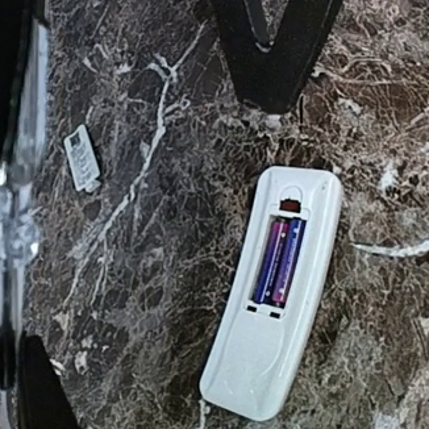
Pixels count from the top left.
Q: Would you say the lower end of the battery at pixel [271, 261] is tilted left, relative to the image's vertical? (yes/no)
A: yes
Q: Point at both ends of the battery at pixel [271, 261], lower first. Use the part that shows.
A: [259, 304] and [281, 218]
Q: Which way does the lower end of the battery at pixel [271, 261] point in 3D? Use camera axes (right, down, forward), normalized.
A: [-0.22, 0.97, -0.11]
